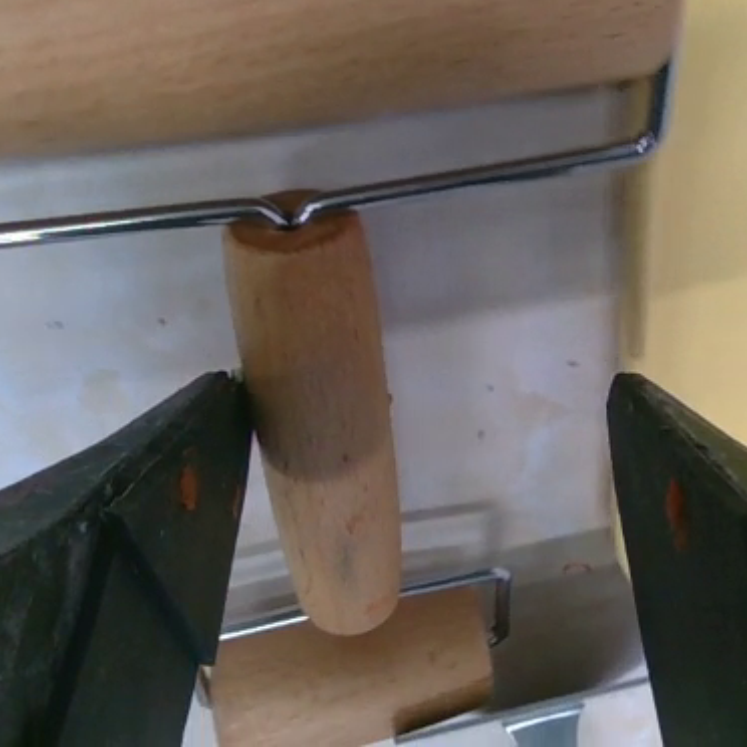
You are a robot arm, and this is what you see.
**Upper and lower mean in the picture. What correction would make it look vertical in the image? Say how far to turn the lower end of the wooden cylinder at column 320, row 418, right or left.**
Turn it 9 degrees left.

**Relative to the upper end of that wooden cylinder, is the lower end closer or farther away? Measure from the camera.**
Farther away.

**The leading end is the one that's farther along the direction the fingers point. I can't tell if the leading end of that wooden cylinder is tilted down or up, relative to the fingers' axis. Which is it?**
Up.

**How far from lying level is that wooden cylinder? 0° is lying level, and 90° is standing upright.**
7 degrees.

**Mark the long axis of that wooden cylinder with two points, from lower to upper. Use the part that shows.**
column 355, row 633 and column 287, row 216

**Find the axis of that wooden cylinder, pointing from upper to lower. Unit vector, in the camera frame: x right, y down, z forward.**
(0.11, 0.83, 0.55)

